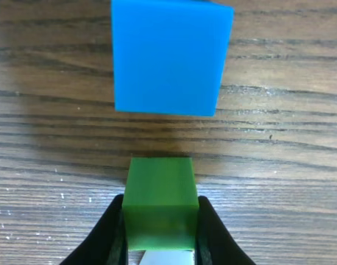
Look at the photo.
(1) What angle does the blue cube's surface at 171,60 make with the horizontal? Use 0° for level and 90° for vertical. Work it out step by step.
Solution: Normal (right, down, forward): x=-0.01, y=0.42, z=-0.91
Up: x=0.02, y=0.50, z=-0.87
Result: 5°.
